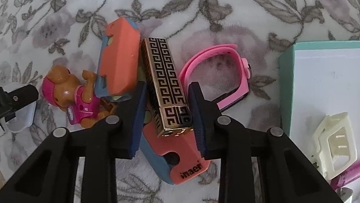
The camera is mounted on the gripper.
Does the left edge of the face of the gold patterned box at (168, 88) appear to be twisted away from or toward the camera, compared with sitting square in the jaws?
Toward
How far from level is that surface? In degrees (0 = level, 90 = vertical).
36°
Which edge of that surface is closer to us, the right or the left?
Left
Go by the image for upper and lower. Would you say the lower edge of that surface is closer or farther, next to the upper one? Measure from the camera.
Closer
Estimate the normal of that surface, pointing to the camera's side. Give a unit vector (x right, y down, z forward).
[0.32, -0.47, -0.82]
